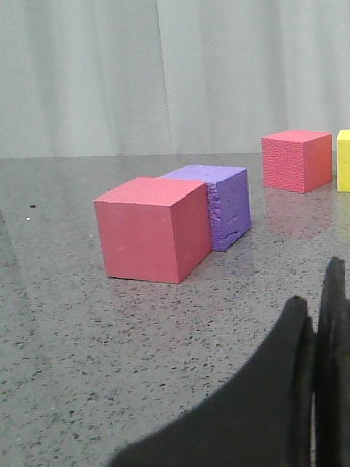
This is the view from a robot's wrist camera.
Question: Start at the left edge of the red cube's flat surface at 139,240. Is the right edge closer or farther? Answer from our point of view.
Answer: closer

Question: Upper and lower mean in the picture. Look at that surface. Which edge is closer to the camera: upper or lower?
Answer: upper

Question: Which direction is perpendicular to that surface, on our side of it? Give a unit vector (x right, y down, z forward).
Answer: [-0.47, 0.37, -0.80]

